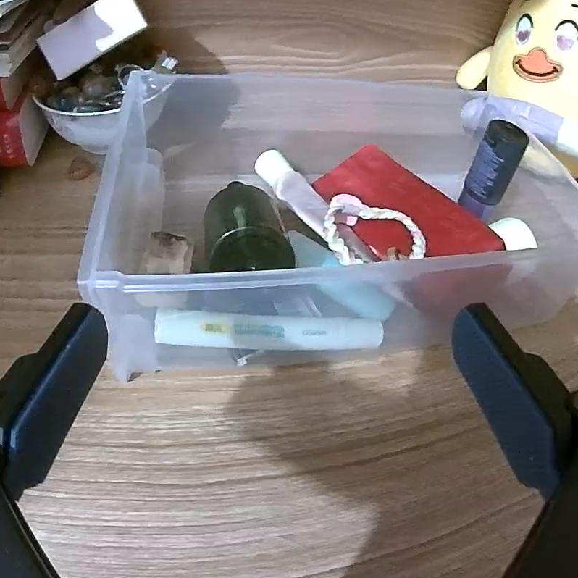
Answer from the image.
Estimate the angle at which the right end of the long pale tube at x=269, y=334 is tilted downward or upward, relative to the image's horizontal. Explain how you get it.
Ends: right x=384, y=335; left x=154, y=325
Result: Downward by 3°.
